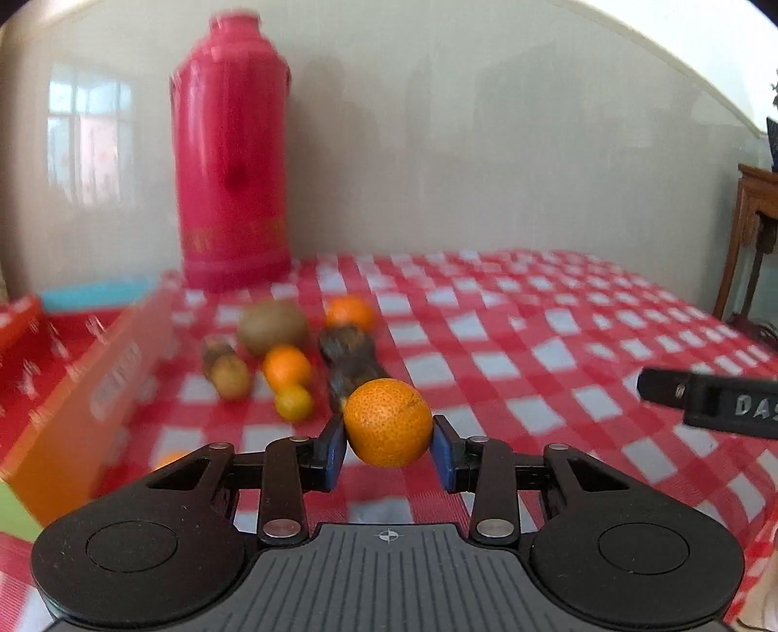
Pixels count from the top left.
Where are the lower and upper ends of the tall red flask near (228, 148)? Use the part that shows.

(240, 288) and (233, 12)

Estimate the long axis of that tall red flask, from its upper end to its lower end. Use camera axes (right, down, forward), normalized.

[-0.04, 0.89, 0.46]

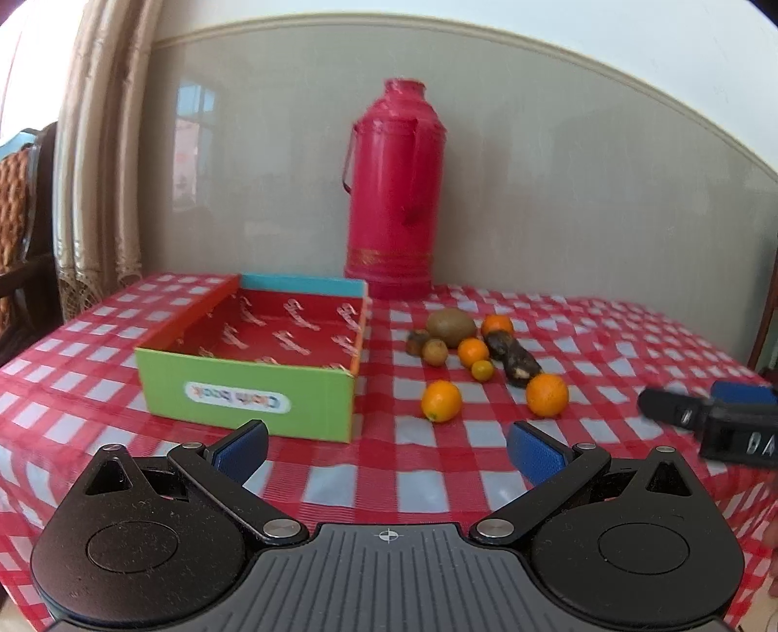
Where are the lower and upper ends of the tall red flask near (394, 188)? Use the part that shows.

(388, 299) and (400, 78)

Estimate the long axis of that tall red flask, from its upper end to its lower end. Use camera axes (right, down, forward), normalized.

[-0.05, 0.94, 0.34]

